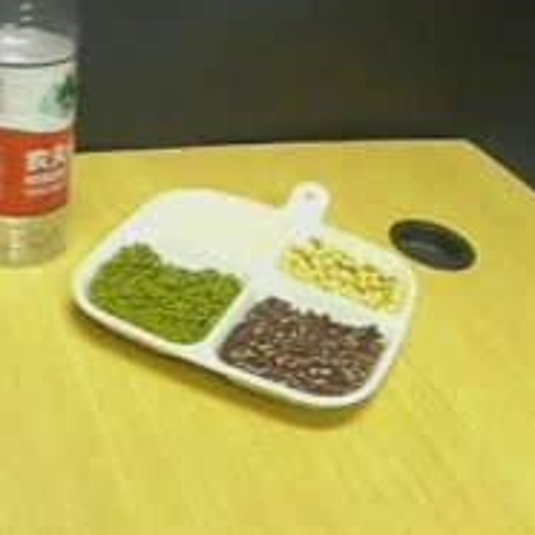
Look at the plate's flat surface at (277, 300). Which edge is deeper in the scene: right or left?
Right.
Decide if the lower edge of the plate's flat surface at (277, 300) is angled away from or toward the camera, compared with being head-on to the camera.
Toward.
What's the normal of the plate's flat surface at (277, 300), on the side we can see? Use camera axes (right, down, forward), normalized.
x=0.17, y=-0.80, z=-0.58
